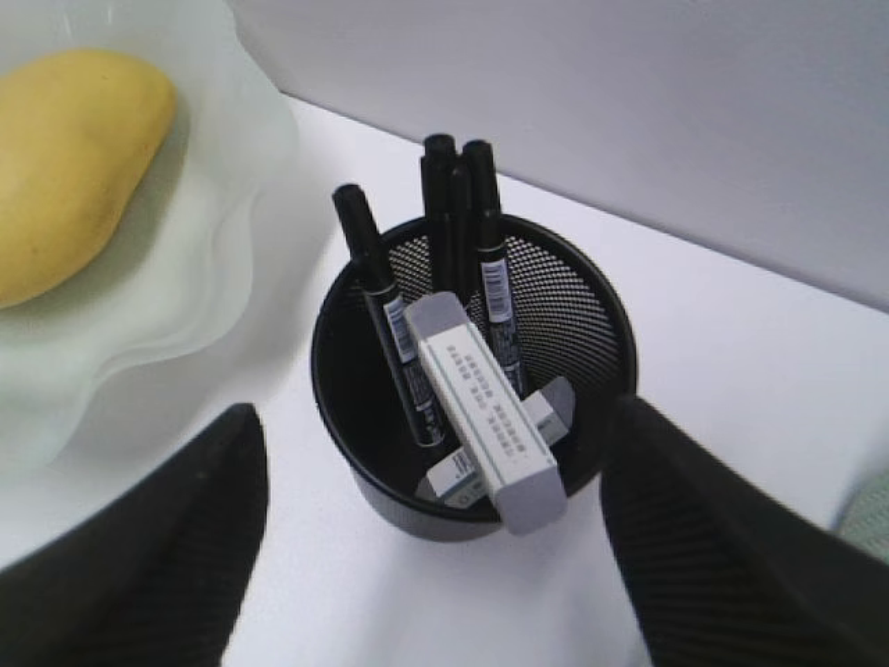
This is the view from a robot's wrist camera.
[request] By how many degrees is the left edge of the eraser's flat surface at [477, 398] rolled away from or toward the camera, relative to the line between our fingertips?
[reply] Away from the camera by 5 degrees.
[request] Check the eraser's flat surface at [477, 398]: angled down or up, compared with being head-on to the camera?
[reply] Up.
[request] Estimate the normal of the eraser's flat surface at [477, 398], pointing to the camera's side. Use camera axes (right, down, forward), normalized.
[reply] (-0.08, -0.54, -0.84)
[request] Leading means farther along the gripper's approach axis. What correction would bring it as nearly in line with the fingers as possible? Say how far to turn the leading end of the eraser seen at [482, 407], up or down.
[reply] Turn it down by 29 degrees.
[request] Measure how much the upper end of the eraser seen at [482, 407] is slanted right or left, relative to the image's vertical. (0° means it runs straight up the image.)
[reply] Left by 28 degrees.
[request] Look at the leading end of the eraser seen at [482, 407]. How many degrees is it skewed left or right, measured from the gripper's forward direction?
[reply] Left by 26 degrees.
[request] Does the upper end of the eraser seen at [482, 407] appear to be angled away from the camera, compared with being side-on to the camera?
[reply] Yes.
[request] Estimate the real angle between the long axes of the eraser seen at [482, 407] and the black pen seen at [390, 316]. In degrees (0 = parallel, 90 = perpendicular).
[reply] 70 degrees.
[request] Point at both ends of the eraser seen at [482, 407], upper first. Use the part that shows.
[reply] [423, 297] and [545, 524]
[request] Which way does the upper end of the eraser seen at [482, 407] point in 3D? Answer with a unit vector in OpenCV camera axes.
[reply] (-0.41, -0.76, 0.51)
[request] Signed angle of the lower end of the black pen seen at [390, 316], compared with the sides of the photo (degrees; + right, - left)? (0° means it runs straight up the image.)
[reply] 19
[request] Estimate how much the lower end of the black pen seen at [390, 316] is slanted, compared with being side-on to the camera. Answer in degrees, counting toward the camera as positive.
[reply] -38
